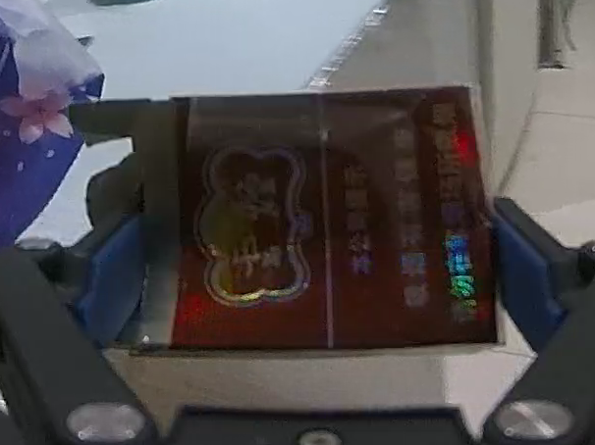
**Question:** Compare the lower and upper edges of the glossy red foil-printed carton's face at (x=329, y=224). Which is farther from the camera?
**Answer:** Upper.

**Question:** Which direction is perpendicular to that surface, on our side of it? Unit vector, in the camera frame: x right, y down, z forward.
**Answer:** (-0.04, -0.31, -0.95)

